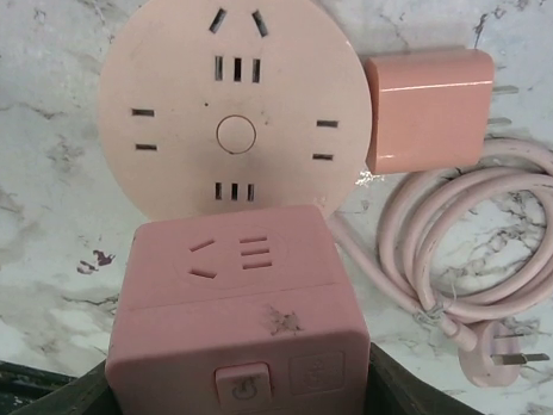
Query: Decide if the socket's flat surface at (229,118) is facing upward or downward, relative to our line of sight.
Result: downward
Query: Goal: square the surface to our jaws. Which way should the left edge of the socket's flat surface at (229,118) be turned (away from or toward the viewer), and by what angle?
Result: turn it 2° away from the viewer
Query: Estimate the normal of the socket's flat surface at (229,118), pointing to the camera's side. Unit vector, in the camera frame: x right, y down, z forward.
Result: [0.04, 0.46, -0.89]
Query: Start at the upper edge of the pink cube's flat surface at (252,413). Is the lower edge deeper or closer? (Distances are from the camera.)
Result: deeper
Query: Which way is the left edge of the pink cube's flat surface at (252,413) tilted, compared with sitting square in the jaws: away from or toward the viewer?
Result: toward the viewer
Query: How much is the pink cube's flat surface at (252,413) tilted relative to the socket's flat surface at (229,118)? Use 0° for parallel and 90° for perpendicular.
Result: 6°
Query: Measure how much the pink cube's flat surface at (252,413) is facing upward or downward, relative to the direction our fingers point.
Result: 14° upward
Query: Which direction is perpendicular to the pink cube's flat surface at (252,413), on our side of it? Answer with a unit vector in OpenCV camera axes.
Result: [0.14, 0.43, -0.89]
